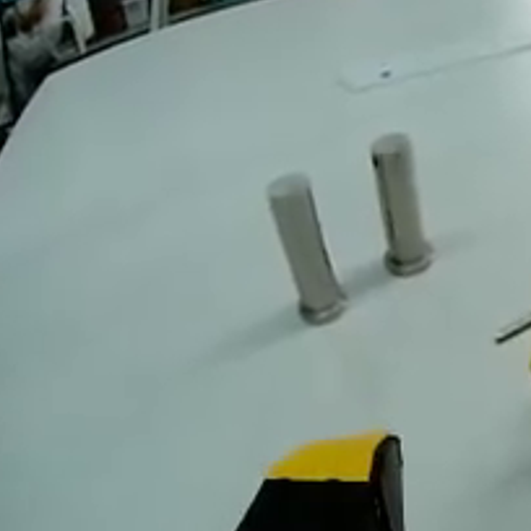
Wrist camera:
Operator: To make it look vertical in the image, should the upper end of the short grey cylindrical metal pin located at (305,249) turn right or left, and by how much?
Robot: Turn it right by 17°.
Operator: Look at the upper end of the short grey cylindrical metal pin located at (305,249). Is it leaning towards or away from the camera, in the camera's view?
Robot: Towards the camera.
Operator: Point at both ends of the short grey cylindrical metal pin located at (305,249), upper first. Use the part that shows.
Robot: (285,176) and (329,320)
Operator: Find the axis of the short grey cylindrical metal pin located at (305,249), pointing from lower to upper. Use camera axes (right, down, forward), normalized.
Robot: x=-0.30, y=-0.79, z=-0.53
